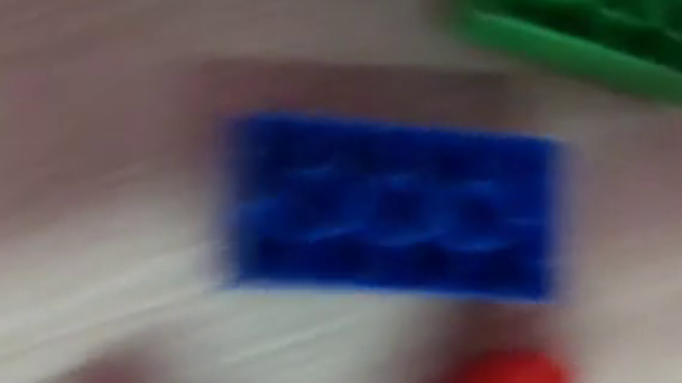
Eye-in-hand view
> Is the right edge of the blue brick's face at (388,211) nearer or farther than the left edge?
farther
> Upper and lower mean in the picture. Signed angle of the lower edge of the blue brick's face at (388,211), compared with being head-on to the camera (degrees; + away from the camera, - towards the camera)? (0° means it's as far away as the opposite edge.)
-2
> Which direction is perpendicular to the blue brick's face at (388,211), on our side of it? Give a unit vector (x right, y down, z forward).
(0.22, -0.06, -0.97)
